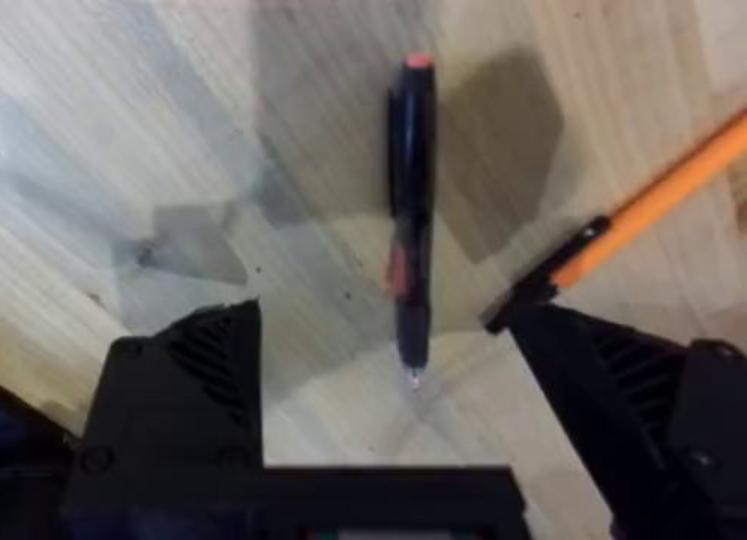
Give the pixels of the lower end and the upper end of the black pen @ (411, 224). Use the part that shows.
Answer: (411, 387) and (411, 53)
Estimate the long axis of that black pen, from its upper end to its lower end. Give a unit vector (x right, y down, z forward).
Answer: [0.04, 0.80, 0.60]
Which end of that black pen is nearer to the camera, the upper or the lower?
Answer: the upper end
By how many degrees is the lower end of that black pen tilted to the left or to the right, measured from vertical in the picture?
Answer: 0°
